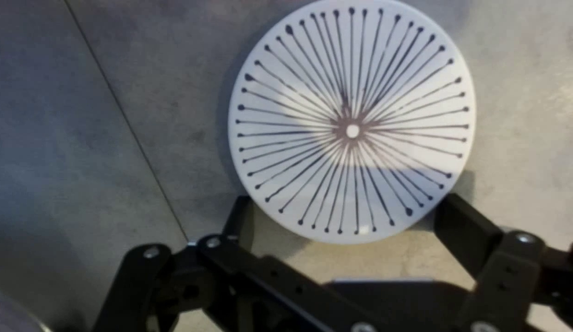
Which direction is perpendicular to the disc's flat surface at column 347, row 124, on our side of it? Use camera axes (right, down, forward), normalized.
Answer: (-0.01, 0.18, -0.98)
